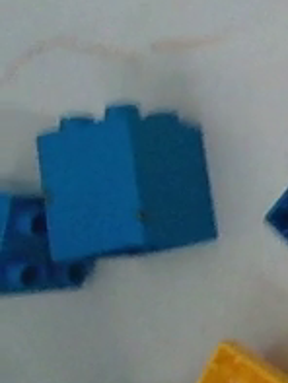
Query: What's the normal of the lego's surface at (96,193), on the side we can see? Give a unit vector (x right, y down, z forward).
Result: (-0.66, -0.06, -0.75)
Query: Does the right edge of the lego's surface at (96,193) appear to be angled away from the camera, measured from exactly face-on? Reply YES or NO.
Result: NO
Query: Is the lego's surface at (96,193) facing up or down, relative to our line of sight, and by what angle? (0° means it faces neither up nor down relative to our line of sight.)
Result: up by 5°
